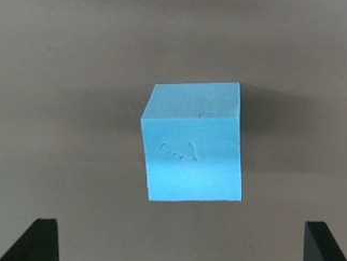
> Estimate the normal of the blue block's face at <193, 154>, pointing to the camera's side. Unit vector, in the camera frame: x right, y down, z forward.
(-0.14, 0.44, -0.89)
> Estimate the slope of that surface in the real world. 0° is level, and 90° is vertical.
2 deg
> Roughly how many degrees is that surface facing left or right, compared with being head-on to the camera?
6 deg left
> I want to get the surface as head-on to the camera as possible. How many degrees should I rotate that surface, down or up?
Turn it 29 deg up
